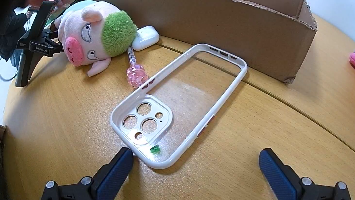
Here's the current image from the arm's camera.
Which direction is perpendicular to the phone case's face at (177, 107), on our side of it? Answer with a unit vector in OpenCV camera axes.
[-0.11, -0.61, -0.78]
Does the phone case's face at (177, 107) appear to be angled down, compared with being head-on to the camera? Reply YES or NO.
NO
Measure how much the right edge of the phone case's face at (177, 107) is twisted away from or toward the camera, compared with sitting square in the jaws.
1 deg toward
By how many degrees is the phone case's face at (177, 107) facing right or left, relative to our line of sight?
8 deg left
